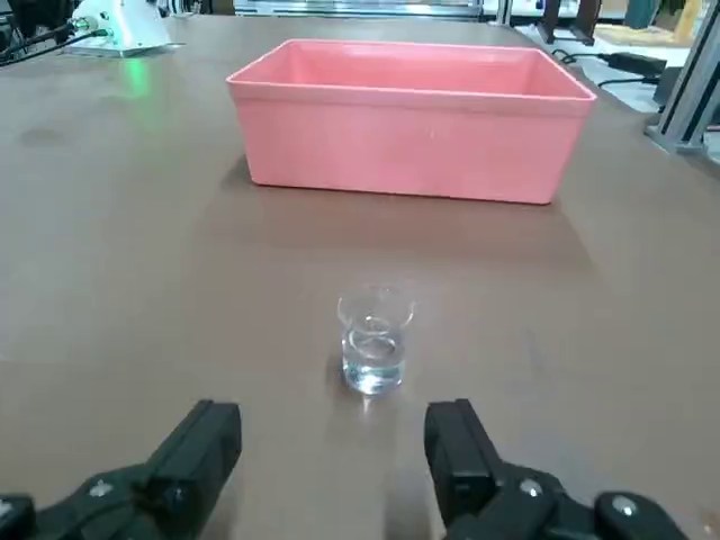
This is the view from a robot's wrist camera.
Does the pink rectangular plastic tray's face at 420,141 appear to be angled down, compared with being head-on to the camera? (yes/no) yes
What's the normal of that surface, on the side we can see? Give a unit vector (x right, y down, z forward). [-0.12, 0.66, -0.74]
